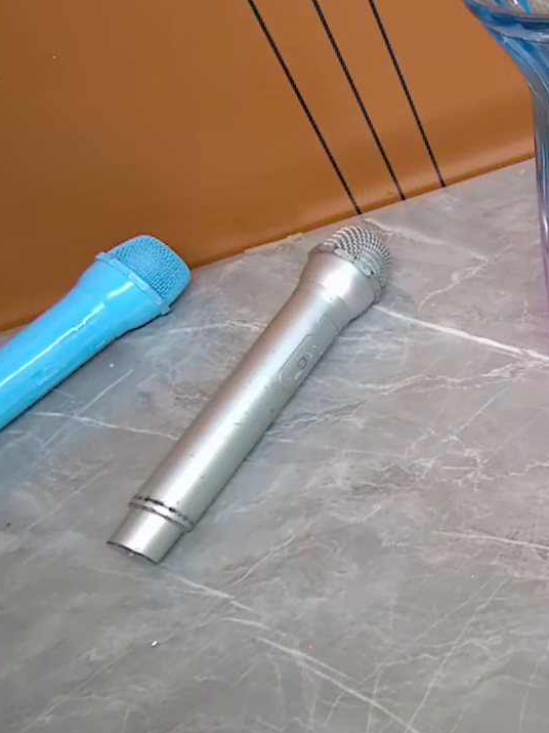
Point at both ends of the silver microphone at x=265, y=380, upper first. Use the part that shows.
x=377, y=229 and x=135, y=555
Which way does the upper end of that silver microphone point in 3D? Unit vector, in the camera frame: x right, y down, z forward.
[0.52, -0.78, 0.33]
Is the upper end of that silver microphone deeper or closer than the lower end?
deeper
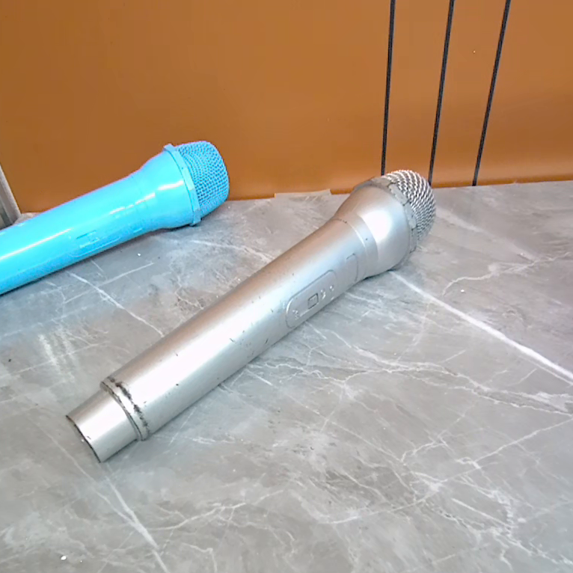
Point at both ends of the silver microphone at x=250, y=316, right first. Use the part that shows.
x=428, y=182 and x=85, y=442
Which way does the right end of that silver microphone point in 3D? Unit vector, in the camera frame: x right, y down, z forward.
[0.72, -0.49, 0.50]
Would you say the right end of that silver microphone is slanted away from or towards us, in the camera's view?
away
